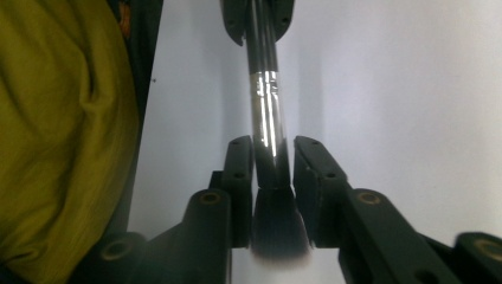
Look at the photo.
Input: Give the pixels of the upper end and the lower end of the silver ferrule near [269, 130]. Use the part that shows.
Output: [261, 71] and [276, 188]
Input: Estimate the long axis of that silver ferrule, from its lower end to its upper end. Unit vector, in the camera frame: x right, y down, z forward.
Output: (-0.13, -0.99, 0.03)
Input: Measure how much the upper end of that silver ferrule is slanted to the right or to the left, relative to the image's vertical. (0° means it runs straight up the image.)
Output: 8° left.
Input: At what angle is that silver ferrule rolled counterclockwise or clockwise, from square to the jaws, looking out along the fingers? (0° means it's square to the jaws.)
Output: 8° CCW.
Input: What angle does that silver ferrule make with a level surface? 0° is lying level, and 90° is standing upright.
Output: 5°.
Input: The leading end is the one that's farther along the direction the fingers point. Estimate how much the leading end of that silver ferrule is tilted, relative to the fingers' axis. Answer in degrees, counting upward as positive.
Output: 70
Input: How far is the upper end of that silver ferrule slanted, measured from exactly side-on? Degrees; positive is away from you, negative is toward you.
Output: 4
